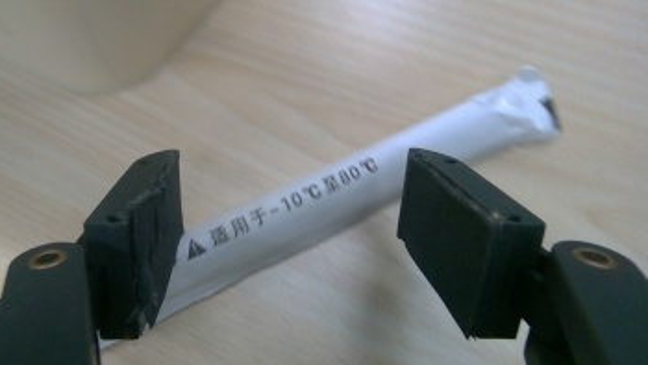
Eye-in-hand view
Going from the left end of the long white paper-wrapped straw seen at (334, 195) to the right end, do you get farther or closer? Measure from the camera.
farther

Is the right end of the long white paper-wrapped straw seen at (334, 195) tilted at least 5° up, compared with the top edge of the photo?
yep

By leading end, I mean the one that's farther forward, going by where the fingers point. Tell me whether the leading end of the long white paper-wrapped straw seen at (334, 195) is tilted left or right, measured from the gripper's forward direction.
right

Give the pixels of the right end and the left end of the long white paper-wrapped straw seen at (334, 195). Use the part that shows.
(545, 85) and (147, 292)

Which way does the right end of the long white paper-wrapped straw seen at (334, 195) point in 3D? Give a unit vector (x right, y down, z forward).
(0.84, -0.43, 0.33)

